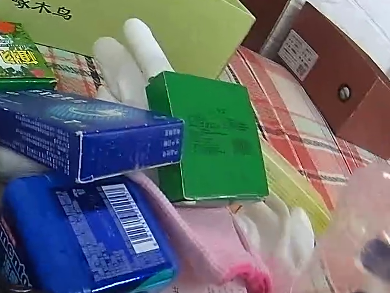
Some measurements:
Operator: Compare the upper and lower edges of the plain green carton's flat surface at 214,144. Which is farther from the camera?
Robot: Upper.
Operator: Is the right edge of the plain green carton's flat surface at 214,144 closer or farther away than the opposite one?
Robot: Farther away.
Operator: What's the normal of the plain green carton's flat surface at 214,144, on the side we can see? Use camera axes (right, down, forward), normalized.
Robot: (0.62, -0.30, -0.72)
